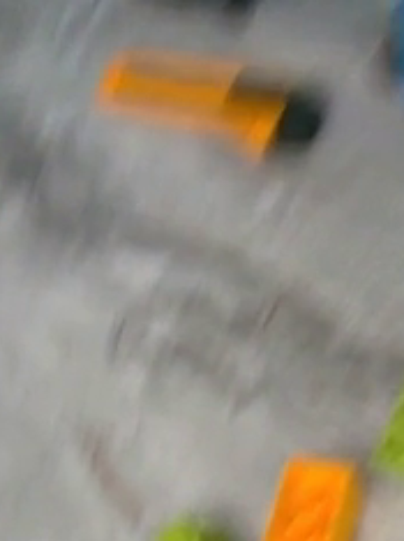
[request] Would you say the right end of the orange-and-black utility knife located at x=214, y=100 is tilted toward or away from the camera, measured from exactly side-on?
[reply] toward
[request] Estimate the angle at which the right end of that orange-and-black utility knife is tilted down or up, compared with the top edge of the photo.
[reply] down by 14°
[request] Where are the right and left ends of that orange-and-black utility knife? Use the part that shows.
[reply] x=322, y=128 and x=101, y=71
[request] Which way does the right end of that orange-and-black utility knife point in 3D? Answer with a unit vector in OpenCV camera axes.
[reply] (0.66, 0.24, -0.71)
